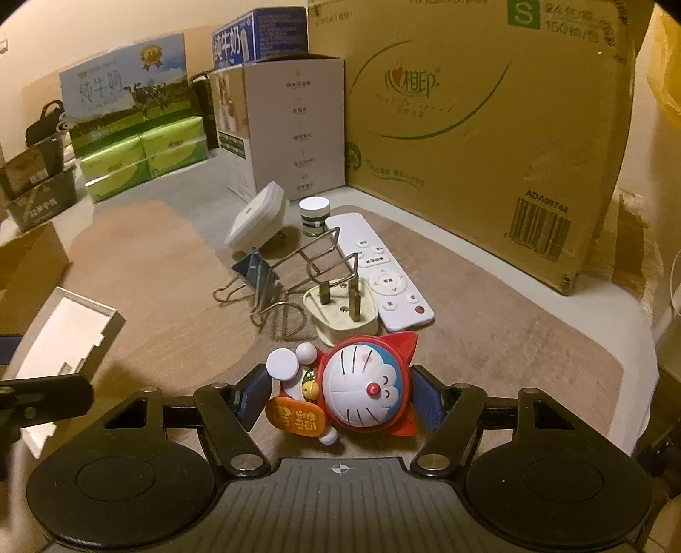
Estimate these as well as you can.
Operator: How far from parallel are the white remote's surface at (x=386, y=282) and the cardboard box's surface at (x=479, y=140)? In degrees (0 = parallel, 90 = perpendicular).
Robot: 87°
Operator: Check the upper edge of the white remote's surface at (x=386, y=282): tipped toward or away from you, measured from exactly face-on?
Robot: away
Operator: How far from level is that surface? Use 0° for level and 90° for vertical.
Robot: 6°
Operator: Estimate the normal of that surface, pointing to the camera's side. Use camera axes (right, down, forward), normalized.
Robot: [-0.01, -0.72, -0.70]
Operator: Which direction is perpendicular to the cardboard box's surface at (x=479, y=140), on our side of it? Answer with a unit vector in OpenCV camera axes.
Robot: [-0.77, 0.41, -0.48]
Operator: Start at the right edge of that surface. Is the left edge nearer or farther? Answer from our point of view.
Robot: farther
